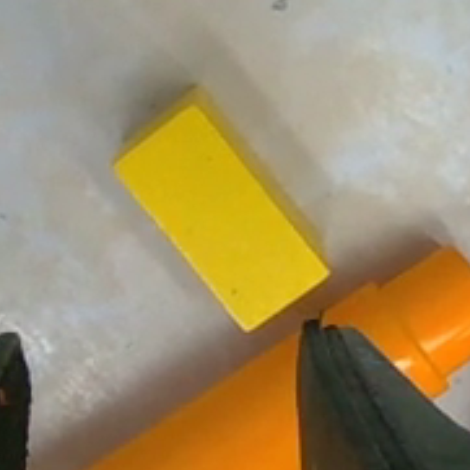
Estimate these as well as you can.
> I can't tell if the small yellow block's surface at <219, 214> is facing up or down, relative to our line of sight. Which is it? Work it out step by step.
Normal (right, down, forward): (-0.03, 0.30, -0.95)
Result: down
